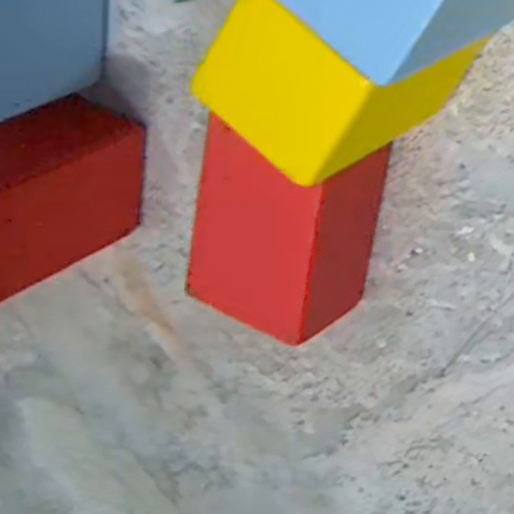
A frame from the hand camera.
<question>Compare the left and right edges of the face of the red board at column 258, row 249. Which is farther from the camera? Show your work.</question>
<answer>Normal (right, down, forward): (-0.70, 0.48, -0.53)
Result: Left</answer>
